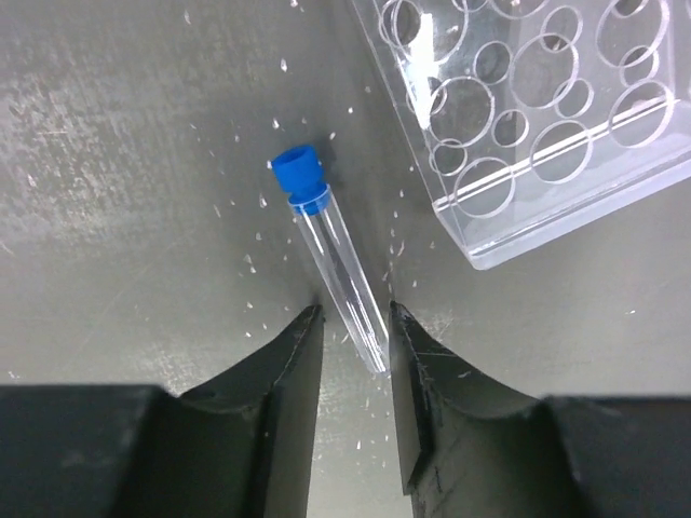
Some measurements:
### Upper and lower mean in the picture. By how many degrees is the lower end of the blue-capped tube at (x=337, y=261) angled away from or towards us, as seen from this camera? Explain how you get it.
Ends: lower (x=386, y=371); upper (x=288, y=150)
Axis, upper to lower (right, down, forward): (0.33, 0.76, 0.56)
Result: Away by 37 deg.

